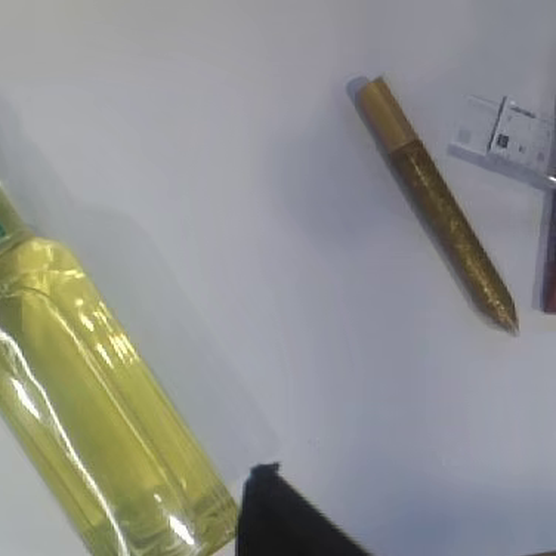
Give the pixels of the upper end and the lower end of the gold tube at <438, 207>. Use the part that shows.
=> <366, 84> and <513, 334>
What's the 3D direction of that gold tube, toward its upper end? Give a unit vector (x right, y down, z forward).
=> (-0.50, -0.86, -0.11)
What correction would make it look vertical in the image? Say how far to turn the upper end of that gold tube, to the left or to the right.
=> turn it to the right by 31 degrees
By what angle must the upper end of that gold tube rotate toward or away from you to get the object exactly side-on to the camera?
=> turn it away from me by 7 degrees
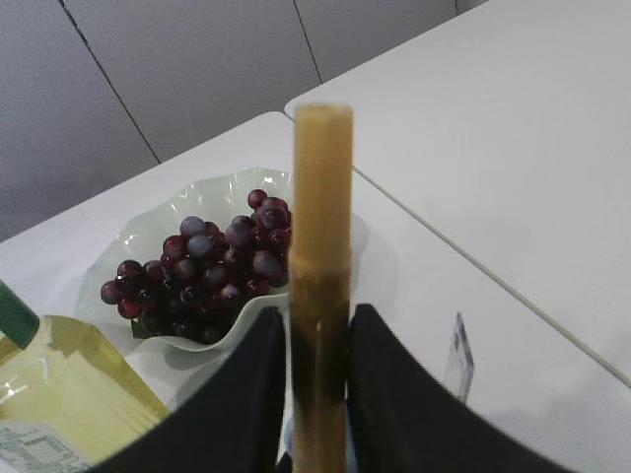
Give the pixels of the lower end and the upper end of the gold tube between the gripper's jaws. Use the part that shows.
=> <316, 472> and <321, 106>
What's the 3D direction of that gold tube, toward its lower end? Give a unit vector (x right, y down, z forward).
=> (-0.01, 0.93, 0.36)
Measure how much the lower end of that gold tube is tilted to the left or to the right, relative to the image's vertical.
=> to the left by 1 degree
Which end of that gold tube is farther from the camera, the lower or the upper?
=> the lower end
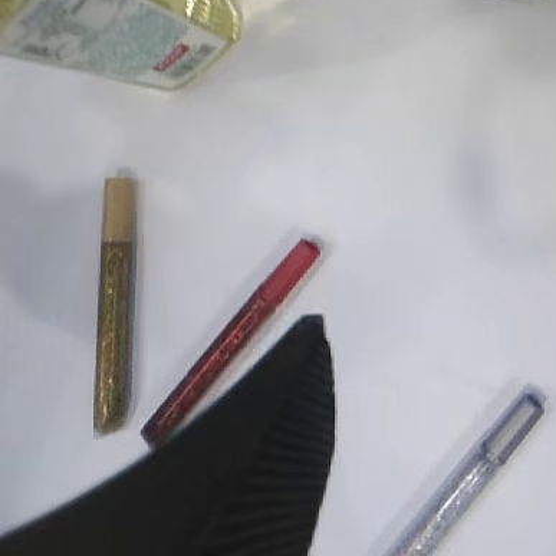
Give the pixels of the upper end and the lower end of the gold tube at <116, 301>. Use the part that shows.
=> <121, 177> and <110, 432>
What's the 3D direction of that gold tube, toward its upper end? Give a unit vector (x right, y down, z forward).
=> (0.02, -0.99, -0.12)
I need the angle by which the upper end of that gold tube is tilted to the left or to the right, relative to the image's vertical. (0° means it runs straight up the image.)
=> to the right by 2 degrees
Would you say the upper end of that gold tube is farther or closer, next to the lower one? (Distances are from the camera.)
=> closer
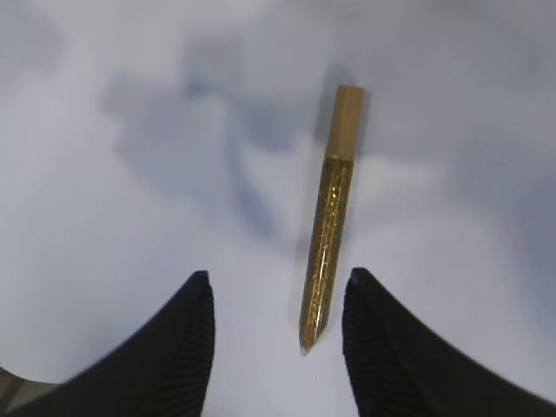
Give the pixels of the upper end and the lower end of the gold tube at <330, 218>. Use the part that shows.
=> <350, 86> and <309, 354>
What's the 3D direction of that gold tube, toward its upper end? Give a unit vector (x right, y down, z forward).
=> (0.12, -0.96, -0.25)
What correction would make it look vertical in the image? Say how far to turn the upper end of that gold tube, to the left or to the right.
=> turn it to the left by 9 degrees
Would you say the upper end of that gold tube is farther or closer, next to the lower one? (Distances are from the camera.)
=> closer
